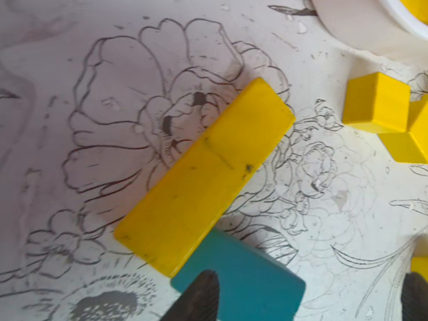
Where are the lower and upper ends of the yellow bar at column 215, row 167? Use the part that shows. column 144, row 260 and column 275, row 90
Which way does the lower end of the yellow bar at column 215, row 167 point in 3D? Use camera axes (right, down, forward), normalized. [-0.62, 0.78, -0.11]
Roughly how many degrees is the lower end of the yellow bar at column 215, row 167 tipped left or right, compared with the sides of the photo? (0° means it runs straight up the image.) 38° left
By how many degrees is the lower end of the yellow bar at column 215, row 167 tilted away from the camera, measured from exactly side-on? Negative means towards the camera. -6
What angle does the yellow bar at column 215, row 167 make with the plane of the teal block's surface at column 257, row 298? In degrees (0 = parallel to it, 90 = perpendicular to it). 5°
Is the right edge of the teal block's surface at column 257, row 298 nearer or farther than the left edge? nearer
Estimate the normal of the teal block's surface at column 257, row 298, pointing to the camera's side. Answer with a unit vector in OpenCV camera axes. [-0.41, -0.34, -0.85]
